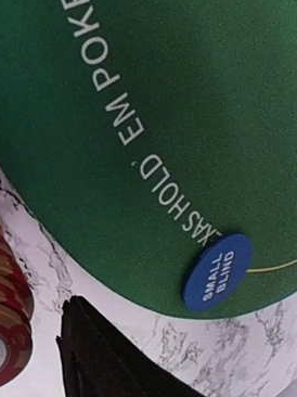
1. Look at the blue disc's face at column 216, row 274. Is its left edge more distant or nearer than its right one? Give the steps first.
Normal (right, down, forward): [0.53, 0.40, -0.75]
Result: Nearer.
